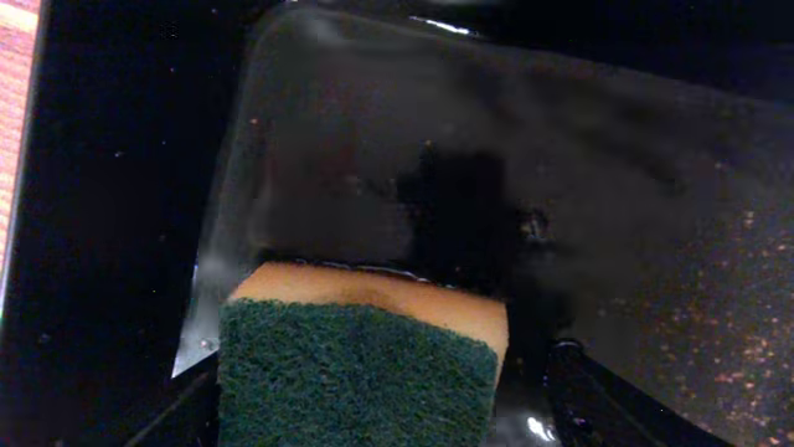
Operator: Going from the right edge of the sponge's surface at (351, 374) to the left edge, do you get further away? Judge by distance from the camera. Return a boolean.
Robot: true
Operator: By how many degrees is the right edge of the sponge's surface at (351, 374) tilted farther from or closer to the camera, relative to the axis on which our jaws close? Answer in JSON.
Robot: {"direction": "closer", "degrees": 5}
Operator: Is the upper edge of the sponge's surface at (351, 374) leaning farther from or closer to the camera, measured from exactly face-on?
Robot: closer
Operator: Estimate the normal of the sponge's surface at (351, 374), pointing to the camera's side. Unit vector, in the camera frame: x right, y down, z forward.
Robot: x=-0.09, y=0.09, z=-0.99
